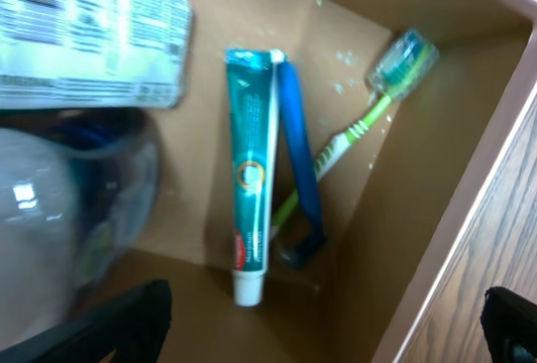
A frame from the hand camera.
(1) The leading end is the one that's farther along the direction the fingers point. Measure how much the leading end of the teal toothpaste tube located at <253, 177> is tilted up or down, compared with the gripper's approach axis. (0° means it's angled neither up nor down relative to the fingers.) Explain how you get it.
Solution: Ends: upper <256, 48>; lower <250, 305>
Axis, lower to upper (right, down, forward): [0.03, -1.00, -0.06]
Fingers: [0.15, -0.44, 0.89]
Result: 67 degrees up
